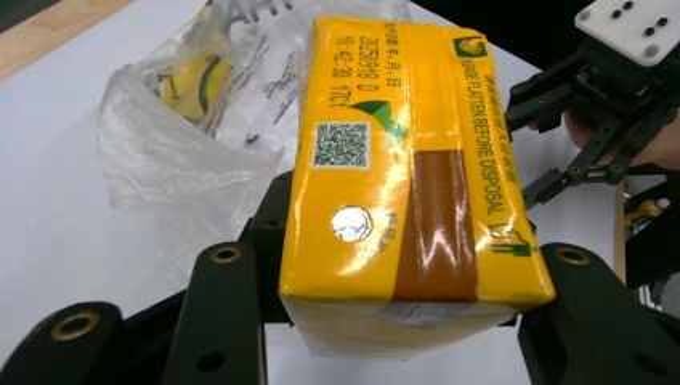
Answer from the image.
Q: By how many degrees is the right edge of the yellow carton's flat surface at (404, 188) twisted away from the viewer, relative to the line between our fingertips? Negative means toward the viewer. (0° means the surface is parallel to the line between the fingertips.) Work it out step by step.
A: Normal (right, down, forward): [0.04, -0.42, -0.91]
Line between the fingertips: [1.00, 0.00, 0.00]
Result: 2
